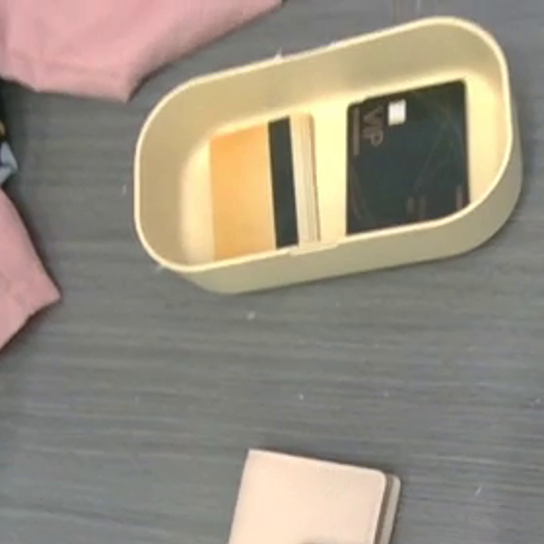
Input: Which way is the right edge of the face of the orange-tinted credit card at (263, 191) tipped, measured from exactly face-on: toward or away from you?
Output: Toward.
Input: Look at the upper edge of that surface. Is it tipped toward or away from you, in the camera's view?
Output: Away.
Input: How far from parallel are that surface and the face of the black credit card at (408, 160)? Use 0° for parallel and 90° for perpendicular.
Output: 0 degrees.
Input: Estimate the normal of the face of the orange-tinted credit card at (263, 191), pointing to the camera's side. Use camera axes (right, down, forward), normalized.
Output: (-0.43, -0.35, -0.83)
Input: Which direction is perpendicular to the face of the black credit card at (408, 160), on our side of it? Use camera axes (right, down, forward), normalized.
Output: (-0.43, -0.35, -0.83)
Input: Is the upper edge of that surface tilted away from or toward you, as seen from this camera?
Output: Away.
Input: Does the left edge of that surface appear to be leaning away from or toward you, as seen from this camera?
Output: Away.
